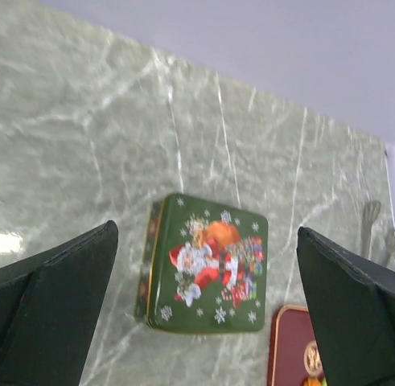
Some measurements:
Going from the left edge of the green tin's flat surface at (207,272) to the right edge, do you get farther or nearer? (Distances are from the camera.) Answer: Farther
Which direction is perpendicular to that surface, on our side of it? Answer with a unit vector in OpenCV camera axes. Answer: (0.49, -0.23, -0.84)
